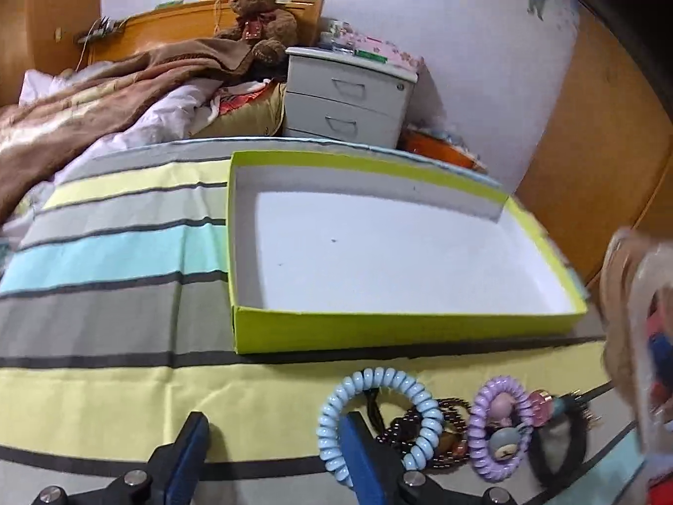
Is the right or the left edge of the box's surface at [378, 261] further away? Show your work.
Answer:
Normal (right, down, forward): (0.24, -0.72, -0.65)
Result: The right edge.
